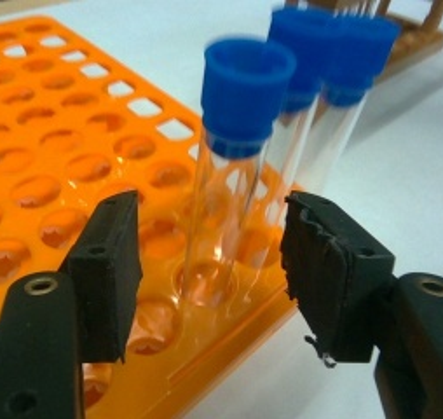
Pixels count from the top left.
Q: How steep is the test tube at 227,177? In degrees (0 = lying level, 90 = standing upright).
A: 88°.
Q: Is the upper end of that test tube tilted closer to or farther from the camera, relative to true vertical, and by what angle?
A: Closer by 2°.
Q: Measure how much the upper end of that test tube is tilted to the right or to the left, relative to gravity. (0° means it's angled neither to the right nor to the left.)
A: 0°.
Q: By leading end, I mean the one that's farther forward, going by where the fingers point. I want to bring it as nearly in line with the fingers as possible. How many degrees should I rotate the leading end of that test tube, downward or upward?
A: Turn it up by 59°.
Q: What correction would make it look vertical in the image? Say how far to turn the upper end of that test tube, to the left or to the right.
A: Turn it left by 12°.
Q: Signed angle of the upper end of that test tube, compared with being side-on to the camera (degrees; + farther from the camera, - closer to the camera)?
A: -49
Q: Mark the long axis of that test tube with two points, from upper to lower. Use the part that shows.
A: 256,39 and 199,305
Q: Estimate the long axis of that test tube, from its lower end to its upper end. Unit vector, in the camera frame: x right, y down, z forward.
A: [0.14, -0.66, -0.74]
